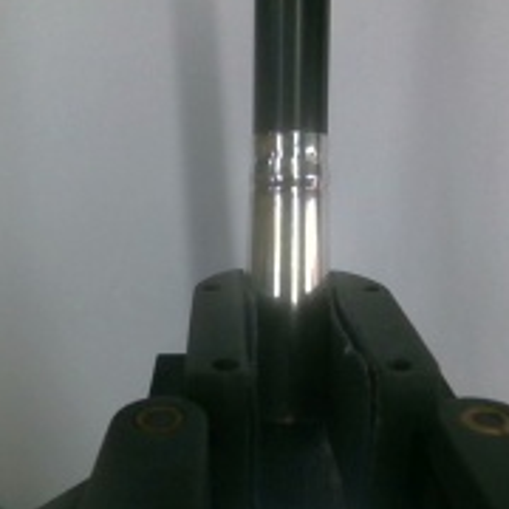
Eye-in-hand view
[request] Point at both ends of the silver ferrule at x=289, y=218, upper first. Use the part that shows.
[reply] x=294, y=131 and x=284, y=303
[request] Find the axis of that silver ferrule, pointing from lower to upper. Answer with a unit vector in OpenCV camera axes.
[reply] x=0.04, y=-0.98, z=-0.17
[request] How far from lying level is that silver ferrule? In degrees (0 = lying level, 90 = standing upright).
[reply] 20 degrees
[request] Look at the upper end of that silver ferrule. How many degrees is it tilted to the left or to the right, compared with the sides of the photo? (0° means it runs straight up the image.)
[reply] 3 degrees to the right
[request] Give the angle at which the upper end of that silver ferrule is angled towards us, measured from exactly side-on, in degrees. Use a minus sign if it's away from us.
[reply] 7
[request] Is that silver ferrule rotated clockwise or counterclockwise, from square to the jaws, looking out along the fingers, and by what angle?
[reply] 2 degrees clockwise
